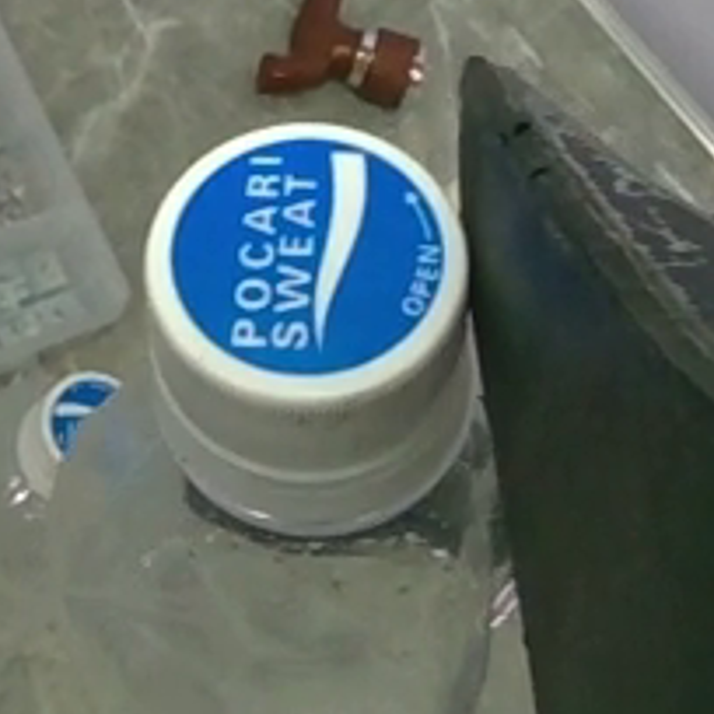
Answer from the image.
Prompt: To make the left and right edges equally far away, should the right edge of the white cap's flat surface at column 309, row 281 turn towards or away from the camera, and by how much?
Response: Turn it 4° away from the camera

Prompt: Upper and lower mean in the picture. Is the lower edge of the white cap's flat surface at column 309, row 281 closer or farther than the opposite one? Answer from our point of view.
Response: Closer

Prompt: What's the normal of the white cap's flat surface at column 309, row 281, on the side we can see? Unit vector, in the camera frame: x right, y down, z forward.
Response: [-0.04, -0.38, -0.92]

